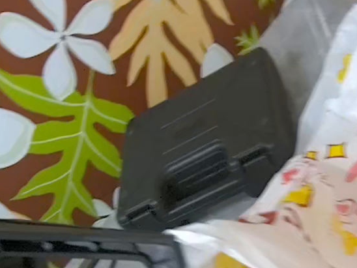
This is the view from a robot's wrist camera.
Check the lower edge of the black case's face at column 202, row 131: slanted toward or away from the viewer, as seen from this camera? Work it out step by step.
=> Normal (right, down, forward): [-0.56, -0.64, -0.53]
Result: Toward.
